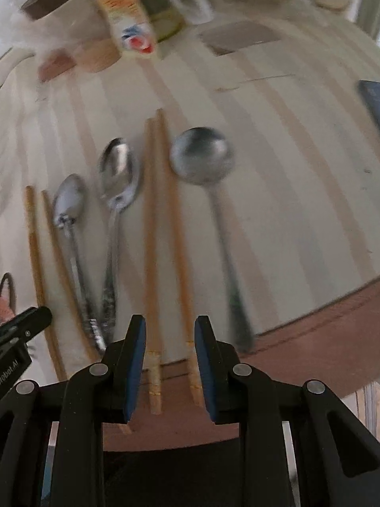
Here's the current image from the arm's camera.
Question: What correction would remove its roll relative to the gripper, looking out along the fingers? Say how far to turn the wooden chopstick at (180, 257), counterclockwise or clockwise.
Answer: turn it 8 deg clockwise

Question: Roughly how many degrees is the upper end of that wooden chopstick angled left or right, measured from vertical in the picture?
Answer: 7 deg left

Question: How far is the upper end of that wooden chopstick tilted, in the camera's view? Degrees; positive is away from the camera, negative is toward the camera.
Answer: 8

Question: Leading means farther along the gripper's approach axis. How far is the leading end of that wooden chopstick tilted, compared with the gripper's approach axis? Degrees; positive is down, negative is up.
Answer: -70

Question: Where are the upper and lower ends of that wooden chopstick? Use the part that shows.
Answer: (160, 108) and (197, 406)

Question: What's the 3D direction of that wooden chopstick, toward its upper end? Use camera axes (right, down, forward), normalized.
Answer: [-0.13, -0.99, 0.11]

